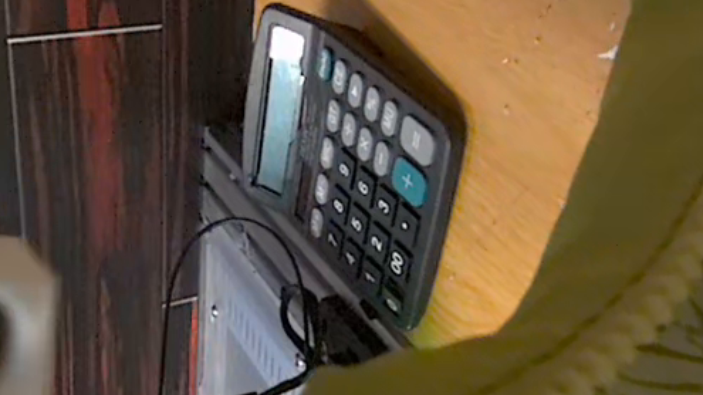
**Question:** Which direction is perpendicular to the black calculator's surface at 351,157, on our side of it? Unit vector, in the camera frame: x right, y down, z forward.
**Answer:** x=-0.79, y=0.24, z=-0.57

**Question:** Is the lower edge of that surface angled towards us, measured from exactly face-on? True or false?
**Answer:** False.

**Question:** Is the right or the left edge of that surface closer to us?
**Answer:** Right.

